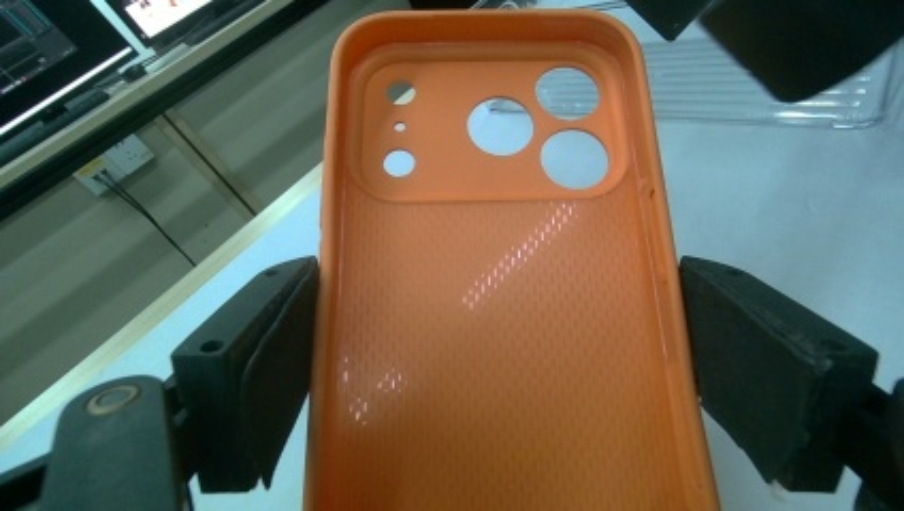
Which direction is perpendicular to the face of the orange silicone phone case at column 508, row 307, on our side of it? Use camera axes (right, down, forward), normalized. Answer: x=0.00, y=-0.29, z=-0.96
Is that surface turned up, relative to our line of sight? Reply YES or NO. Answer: YES
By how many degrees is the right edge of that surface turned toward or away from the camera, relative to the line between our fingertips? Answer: 0°
